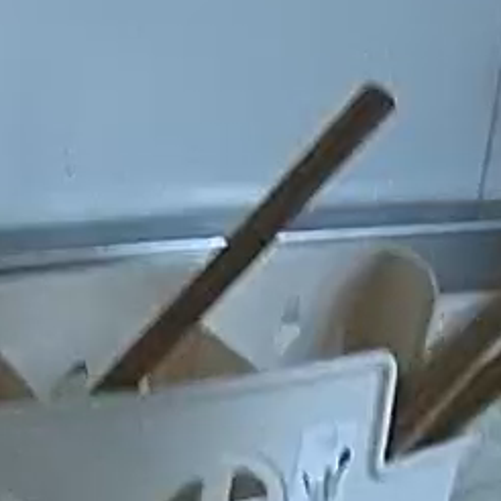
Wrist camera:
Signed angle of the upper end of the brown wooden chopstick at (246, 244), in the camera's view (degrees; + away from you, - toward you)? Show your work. Ends: upper (386, 90); lower (106, 398)
Axis, lower to upper (right, down, forward): x=0.63, y=-0.70, z=-0.34
Result: -20
